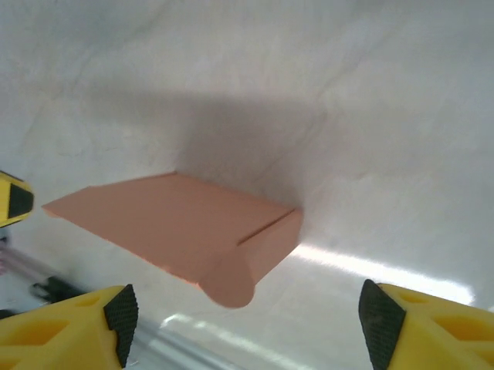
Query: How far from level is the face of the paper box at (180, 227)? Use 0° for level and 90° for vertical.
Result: 90 deg
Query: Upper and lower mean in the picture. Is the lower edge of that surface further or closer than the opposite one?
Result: Closer
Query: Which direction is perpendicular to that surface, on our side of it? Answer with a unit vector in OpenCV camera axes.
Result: (0.12, -0.95, -0.28)
